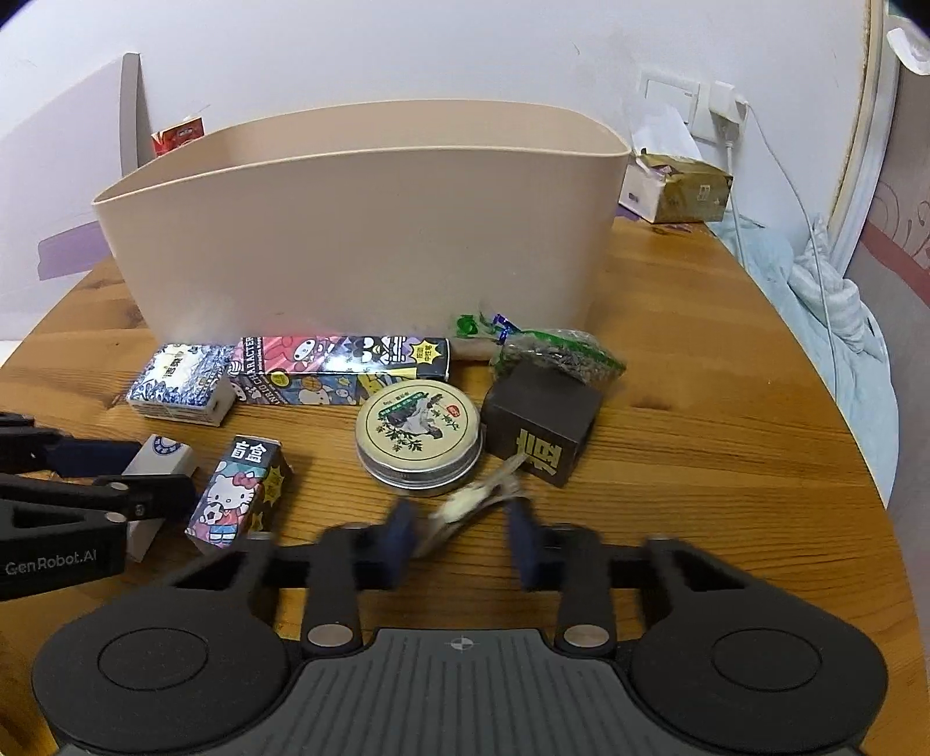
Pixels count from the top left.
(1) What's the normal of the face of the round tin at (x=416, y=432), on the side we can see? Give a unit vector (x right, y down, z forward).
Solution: x=0.02, y=-0.75, z=-0.66
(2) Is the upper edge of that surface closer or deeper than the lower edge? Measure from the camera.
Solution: deeper
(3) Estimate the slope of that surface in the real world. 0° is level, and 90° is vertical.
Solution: 1°
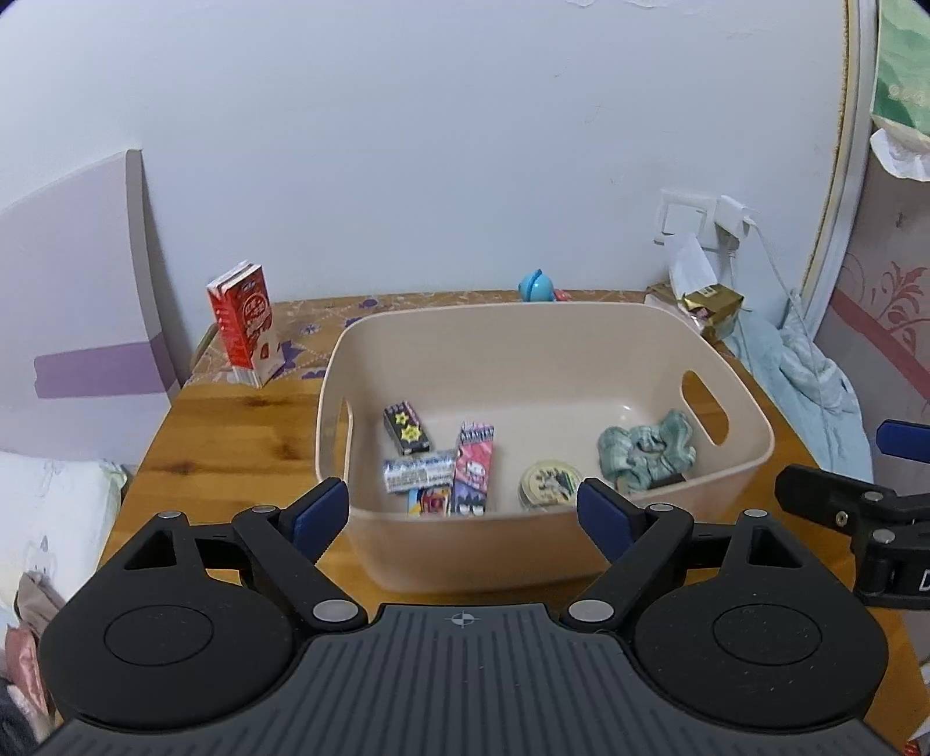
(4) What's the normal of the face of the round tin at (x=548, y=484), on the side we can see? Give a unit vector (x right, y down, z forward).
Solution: x=-0.01, y=-0.81, z=-0.59
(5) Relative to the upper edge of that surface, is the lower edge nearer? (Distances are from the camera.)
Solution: yes
